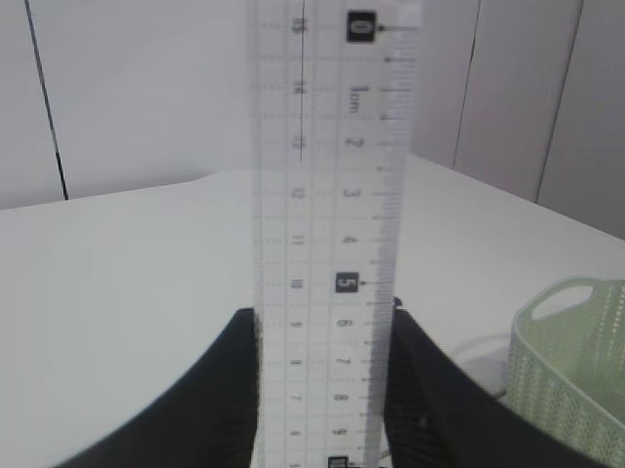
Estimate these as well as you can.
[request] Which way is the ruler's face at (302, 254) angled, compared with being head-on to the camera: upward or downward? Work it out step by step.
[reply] Normal (right, down, forward): x=-0.08, y=0.39, z=-0.92
Result: Downward
